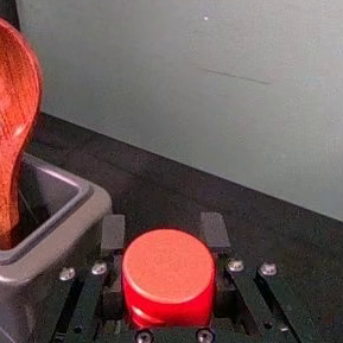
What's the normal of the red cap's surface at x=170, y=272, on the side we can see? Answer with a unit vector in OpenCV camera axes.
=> [0.00, -0.81, -0.59]
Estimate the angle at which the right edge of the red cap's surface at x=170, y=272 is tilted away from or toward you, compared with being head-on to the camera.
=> away by 1°
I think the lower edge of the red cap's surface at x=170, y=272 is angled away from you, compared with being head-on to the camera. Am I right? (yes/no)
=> no
